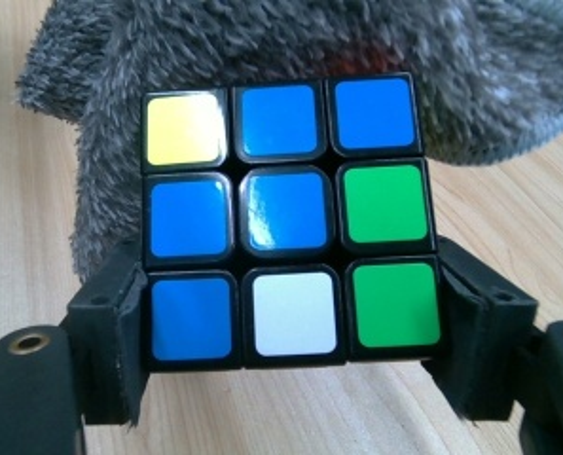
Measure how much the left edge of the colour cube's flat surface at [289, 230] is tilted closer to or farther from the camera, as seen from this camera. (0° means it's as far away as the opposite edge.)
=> closer to the camera by 2 degrees
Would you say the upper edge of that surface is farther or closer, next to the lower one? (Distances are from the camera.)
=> farther
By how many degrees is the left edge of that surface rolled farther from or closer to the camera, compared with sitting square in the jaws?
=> farther from the camera by 4 degrees
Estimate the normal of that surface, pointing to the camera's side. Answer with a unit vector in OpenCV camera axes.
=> (0.02, -0.16, -0.99)
